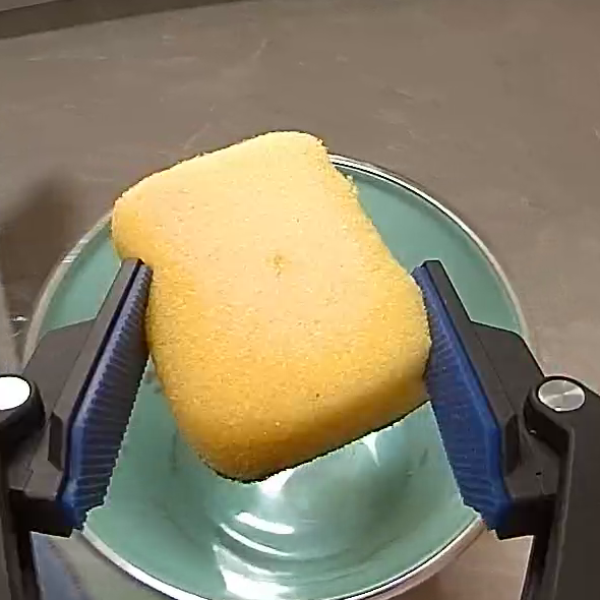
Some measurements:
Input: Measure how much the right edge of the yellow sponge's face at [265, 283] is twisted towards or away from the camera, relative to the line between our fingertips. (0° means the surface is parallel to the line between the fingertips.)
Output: Towards the camera by 5°.
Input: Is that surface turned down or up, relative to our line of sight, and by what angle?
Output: Up by 33°.
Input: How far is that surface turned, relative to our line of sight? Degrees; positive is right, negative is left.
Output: -7
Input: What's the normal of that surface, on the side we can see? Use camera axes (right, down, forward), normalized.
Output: x=-0.06, y=-0.52, z=-0.85
